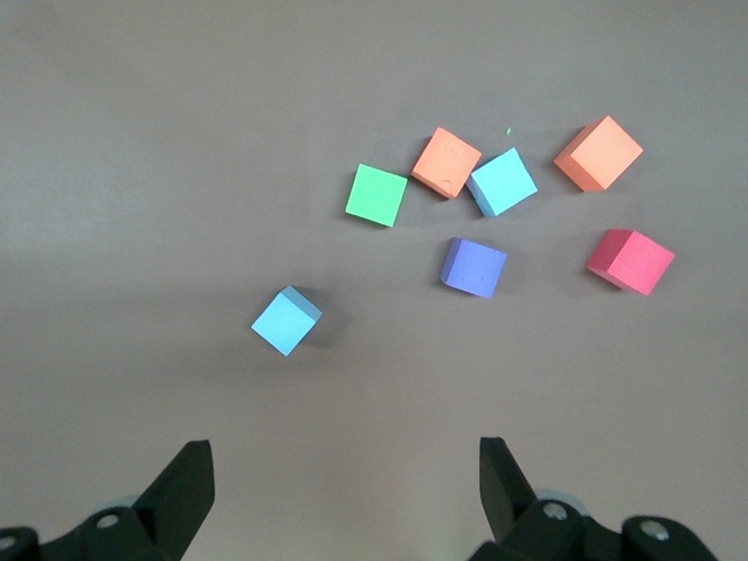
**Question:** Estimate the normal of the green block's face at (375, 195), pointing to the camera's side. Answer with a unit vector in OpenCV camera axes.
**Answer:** [-0.01, 0.16, -0.99]

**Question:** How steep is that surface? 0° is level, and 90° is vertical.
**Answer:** 1 deg

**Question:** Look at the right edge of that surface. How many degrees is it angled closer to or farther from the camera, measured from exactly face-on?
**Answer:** 0 deg

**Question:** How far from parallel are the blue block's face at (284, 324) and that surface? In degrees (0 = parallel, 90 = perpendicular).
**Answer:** 2 deg

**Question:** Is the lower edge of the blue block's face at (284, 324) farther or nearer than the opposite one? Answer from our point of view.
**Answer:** farther

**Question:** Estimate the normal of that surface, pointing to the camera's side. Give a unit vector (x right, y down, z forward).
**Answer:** [-0.04, 0.13, -0.99]

